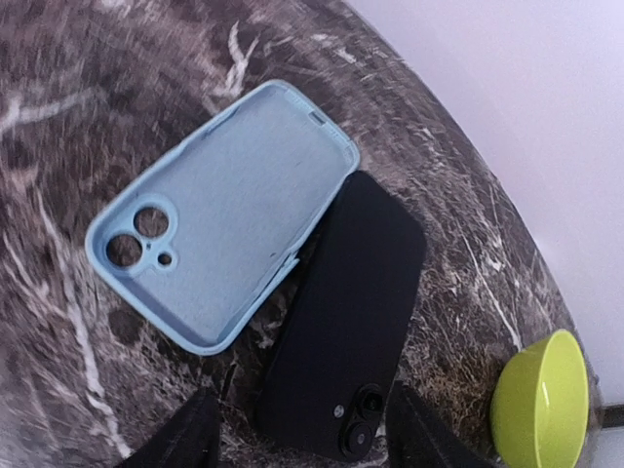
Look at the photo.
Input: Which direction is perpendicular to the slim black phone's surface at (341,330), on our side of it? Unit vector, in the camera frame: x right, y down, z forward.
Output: (0.55, -0.27, -0.79)
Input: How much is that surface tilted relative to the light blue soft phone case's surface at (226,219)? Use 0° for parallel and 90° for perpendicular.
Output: 7 degrees
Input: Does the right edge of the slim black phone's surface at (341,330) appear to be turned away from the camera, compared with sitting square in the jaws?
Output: yes
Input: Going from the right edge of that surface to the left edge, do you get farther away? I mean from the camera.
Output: no
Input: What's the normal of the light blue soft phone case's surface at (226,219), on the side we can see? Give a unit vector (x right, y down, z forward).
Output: (0.46, -0.33, -0.82)
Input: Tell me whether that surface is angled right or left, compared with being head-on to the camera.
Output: right
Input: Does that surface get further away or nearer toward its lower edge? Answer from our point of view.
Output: nearer
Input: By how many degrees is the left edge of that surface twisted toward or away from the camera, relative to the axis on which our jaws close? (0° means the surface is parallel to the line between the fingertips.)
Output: 26 degrees toward the camera
